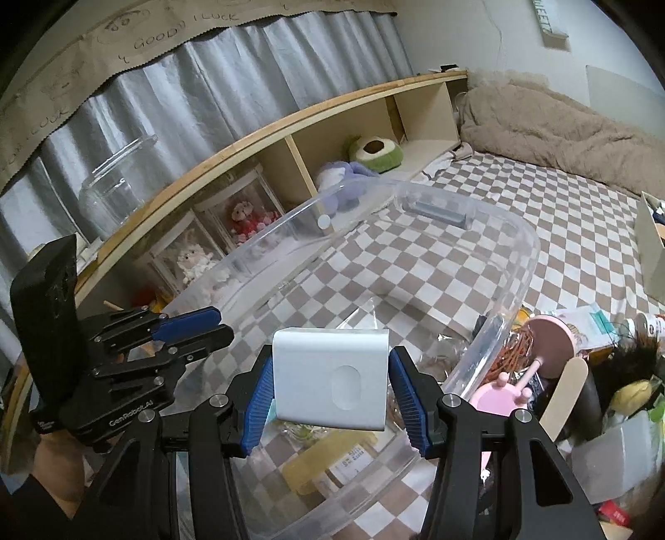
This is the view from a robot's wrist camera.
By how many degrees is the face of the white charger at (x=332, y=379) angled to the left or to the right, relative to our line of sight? 7° left.
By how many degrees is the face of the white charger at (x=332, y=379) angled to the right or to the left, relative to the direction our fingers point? 7° left.
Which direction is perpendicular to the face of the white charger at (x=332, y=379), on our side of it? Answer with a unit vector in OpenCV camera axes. (-0.12, -0.24, -0.96)
